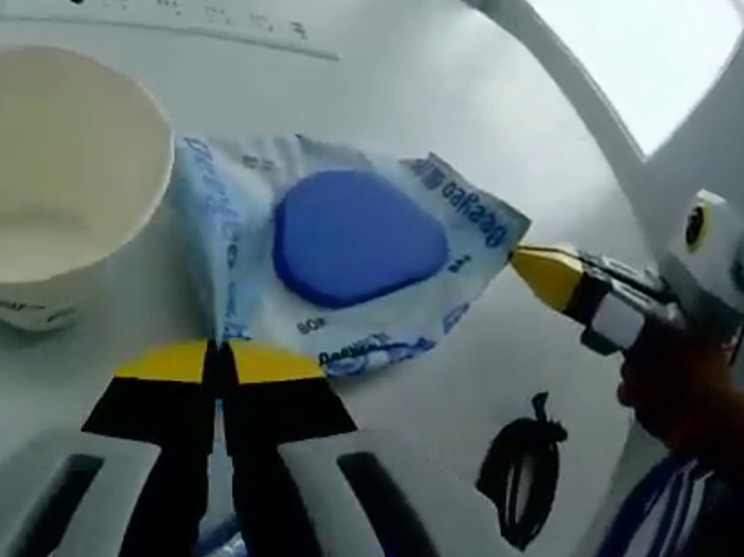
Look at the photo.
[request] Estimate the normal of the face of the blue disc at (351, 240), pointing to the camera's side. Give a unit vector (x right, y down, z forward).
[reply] x=0.61, y=-0.24, z=-0.76
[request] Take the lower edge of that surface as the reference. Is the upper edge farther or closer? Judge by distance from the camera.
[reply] farther
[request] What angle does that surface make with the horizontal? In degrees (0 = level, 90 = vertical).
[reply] 6 degrees
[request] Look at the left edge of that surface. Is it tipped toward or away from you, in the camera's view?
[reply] toward
